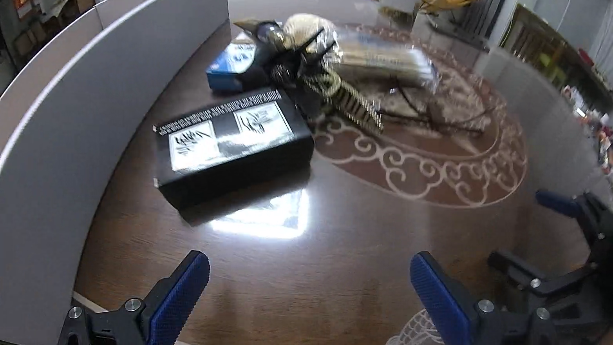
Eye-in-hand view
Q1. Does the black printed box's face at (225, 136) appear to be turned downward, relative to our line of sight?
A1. no

